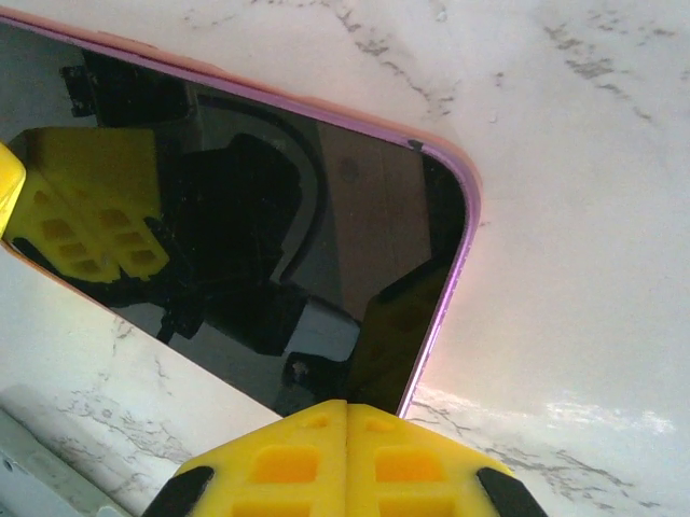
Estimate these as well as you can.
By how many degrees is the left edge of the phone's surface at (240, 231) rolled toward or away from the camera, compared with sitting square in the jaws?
21° away from the camera
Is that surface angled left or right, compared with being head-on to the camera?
left
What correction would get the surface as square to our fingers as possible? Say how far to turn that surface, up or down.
turn it 7° down
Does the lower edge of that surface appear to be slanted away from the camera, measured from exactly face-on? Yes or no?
yes
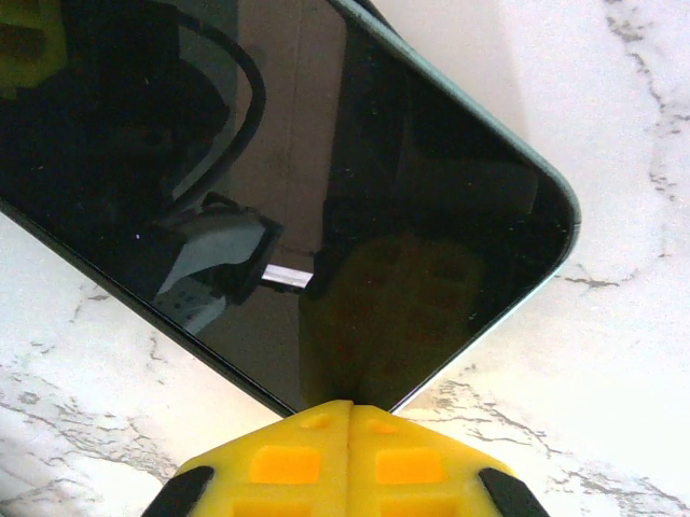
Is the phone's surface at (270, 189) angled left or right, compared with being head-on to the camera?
left
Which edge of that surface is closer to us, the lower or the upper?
the upper edge
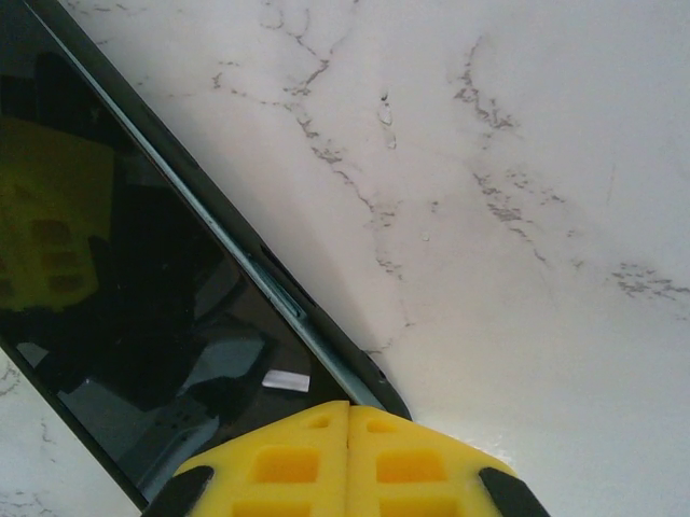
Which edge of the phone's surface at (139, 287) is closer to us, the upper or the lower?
the upper edge
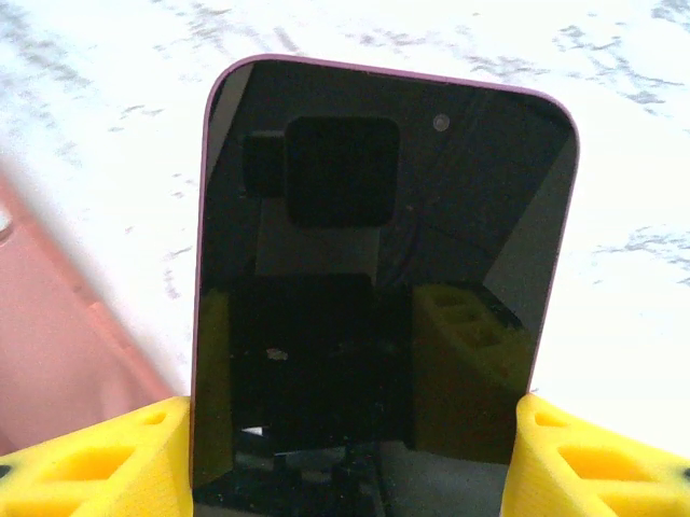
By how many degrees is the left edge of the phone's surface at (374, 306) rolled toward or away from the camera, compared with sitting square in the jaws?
3° toward the camera
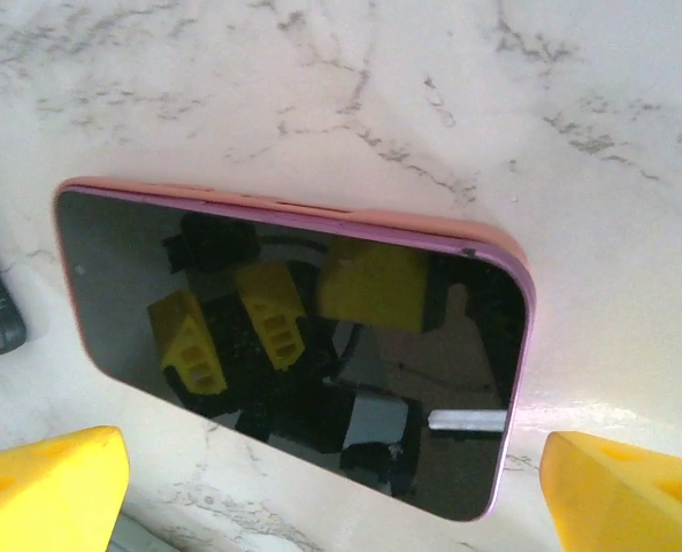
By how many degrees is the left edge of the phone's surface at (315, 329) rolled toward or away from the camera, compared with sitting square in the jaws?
26° away from the camera
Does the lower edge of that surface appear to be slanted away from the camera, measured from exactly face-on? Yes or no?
yes
